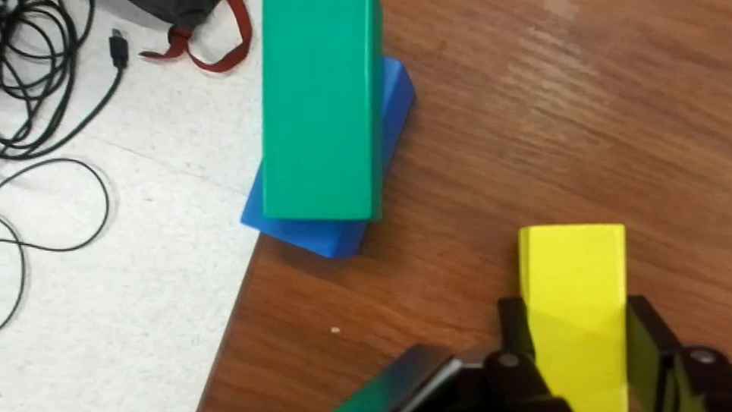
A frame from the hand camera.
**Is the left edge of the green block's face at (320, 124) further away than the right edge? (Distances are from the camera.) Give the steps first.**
Normal (right, down, forward): (-0.25, -0.05, -0.97)
Result: yep

